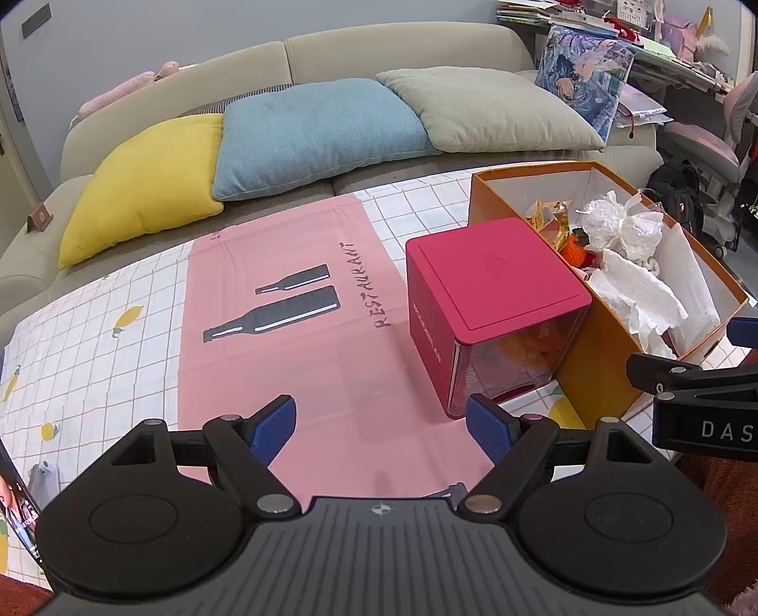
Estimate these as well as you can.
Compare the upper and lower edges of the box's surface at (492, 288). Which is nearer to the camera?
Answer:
The lower edge
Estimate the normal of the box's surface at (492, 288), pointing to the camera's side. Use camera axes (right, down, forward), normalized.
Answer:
(-0.08, -0.66, -0.75)
